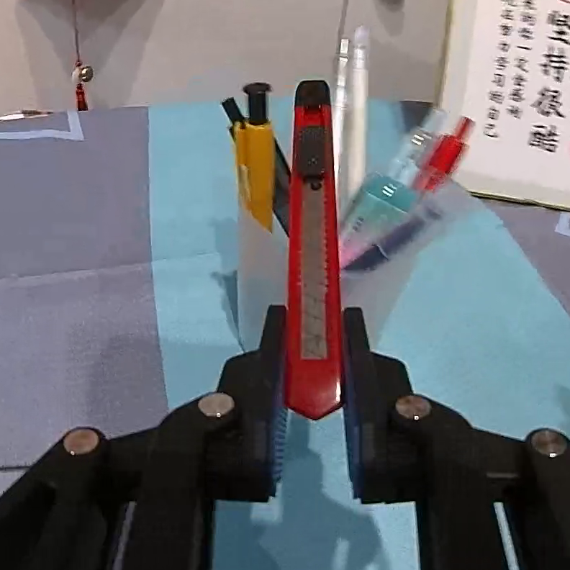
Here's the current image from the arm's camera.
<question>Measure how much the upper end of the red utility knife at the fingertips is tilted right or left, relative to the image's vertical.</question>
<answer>0 deg.</answer>
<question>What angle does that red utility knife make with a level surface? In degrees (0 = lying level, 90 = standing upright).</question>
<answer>11 deg.</answer>
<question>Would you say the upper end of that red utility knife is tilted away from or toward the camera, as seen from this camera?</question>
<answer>Away from the camera.</answer>
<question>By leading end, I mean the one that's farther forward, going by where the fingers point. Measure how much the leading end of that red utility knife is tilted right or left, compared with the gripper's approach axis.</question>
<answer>0 deg.</answer>
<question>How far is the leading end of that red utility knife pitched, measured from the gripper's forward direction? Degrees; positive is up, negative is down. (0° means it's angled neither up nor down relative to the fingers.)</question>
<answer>37</answer>
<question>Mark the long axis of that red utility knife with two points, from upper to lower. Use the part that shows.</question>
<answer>(314, 80) and (313, 419)</answer>
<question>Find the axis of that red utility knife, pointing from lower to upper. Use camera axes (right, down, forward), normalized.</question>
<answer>[0.04, -0.88, 0.47]</answer>
